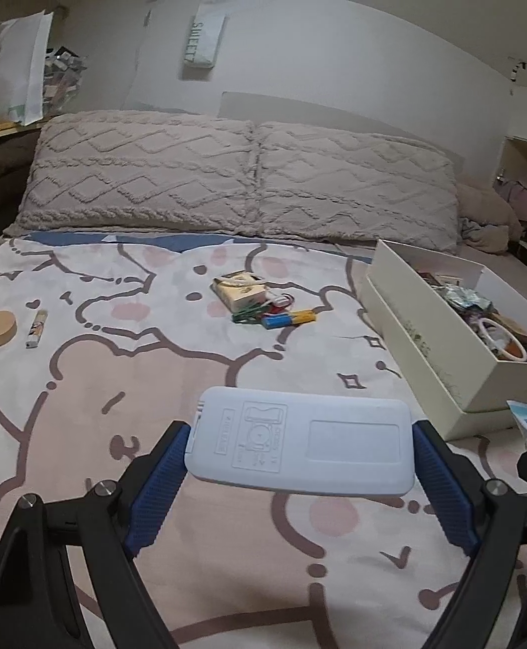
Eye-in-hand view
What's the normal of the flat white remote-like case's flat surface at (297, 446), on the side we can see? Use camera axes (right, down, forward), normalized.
(-0.10, -0.63, -0.77)
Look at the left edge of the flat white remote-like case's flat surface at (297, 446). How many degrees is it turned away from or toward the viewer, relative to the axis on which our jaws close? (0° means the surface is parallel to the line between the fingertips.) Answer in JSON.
{"direction": "away", "degrees": 1}
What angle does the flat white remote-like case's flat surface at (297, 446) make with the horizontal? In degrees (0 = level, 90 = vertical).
21°
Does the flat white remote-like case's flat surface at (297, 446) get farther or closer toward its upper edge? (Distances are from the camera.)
farther
